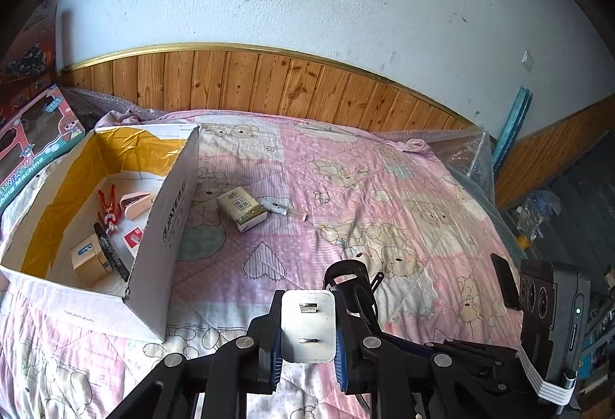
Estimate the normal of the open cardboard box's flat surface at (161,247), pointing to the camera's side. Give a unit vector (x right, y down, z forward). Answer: [0.96, 0.10, 0.27]
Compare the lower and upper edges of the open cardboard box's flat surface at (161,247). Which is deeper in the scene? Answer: The lower edge.
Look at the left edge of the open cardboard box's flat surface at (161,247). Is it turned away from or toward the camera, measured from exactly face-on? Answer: Toward the camera.
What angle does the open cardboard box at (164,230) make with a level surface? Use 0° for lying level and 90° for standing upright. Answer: 3°.
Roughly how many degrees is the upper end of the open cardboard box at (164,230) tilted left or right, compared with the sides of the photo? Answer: Right by 17°.
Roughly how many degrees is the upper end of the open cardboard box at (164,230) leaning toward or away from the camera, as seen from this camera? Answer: Away from the camera by 43°.
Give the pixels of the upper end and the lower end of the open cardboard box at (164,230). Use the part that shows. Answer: (204,129) and (142,336)
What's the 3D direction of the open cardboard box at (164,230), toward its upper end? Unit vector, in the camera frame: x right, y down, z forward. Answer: [-0.11, -0.72, 0.68]
